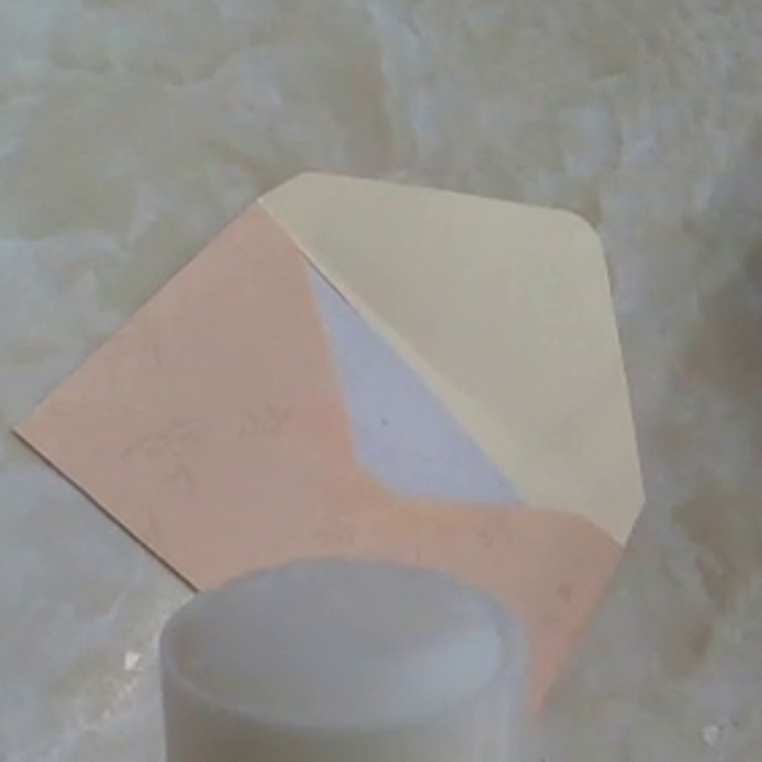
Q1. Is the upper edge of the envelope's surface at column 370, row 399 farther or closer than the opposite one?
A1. Farther.

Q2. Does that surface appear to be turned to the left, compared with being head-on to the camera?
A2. No.

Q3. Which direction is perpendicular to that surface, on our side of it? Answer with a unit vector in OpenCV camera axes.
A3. (0.47, -0.44, -0.76)

